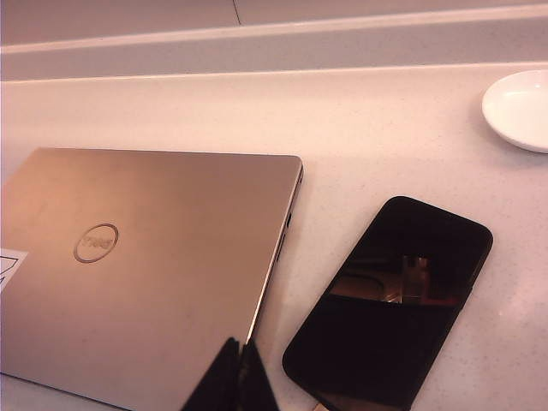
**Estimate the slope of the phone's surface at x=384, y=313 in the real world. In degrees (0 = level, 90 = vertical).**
1°.

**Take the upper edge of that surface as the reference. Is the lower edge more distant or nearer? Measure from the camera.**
Nearer.

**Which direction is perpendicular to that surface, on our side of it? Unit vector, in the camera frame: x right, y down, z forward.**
(-0.23, -0.60, -0.77)

